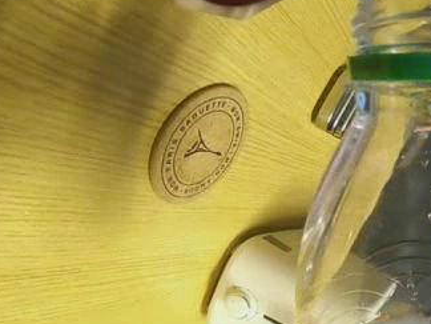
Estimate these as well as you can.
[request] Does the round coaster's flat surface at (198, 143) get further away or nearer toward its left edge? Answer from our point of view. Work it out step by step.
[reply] Normal (right, down, forward): x=0.76, y=0.35, z=-0.55
Result: nearer
